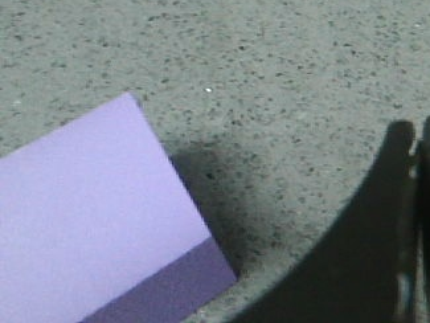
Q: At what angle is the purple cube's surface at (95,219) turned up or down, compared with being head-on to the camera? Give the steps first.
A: Normal (right, down, forward): [-0.15, -0.35, -0.93]
Result: Up by 17°.
